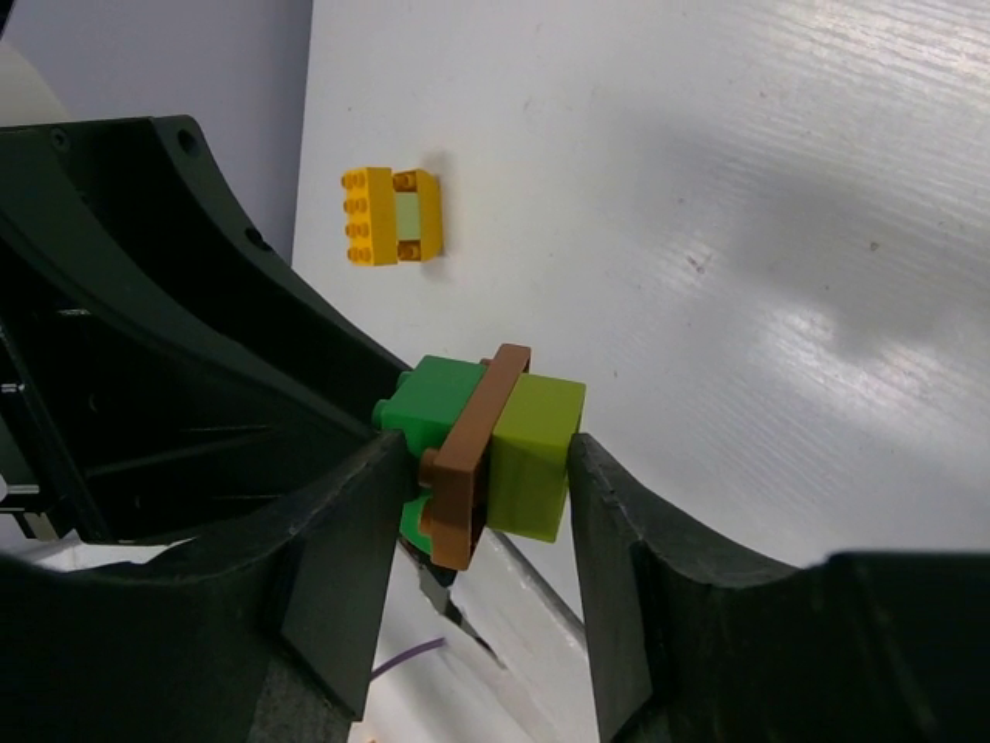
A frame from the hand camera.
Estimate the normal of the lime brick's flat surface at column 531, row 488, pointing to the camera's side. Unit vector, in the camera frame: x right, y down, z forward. [-0.20, 0.42, -0.88]
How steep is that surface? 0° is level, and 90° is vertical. 40 deg.
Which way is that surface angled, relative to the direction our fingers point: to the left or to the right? Left.
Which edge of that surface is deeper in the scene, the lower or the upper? Lower.
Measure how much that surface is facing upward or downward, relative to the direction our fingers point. 25 deg up.
